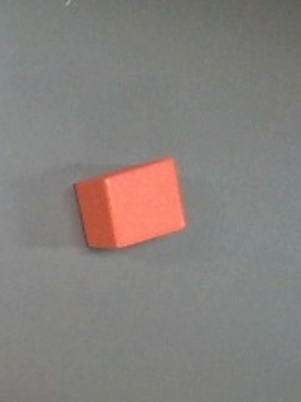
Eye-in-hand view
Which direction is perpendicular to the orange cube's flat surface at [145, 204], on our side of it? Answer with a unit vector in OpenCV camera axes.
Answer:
[0.45, 0.00, -0.89]
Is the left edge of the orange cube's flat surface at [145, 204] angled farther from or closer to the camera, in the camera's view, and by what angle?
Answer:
Closer by 27°.
